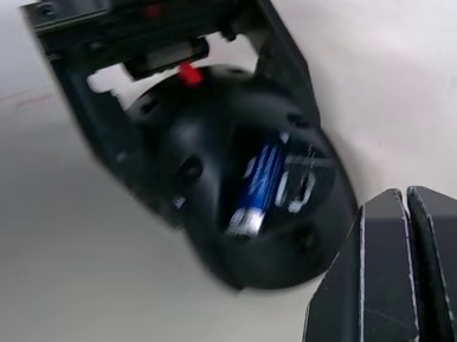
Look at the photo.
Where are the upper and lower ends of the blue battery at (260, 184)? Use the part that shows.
(279, 132) and (241, 237)
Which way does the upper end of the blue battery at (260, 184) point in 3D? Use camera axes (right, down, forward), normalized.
(0.34, -0.84, 0.42)
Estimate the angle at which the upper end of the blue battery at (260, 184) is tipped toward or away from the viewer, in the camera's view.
25 deg away
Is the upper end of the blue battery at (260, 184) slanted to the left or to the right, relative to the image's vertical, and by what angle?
20 deg right
